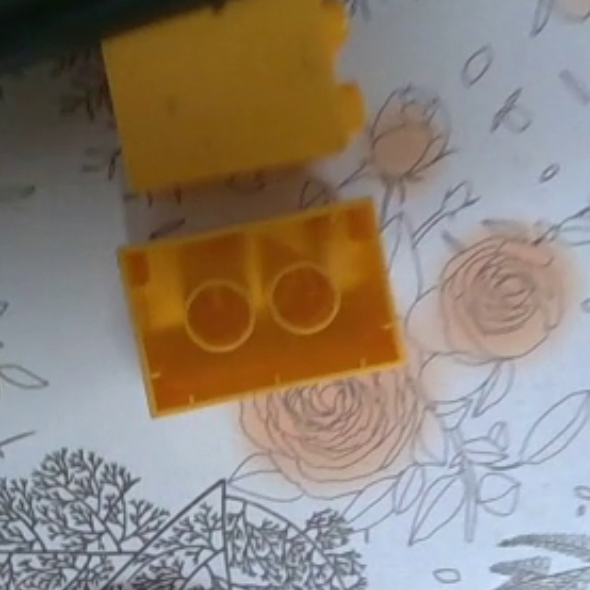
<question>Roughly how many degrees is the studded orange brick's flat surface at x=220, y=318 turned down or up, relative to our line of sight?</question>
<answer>5° down</answer>
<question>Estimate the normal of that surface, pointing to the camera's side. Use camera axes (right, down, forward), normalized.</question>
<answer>[0.10, 0.06, -0.99]</answer>
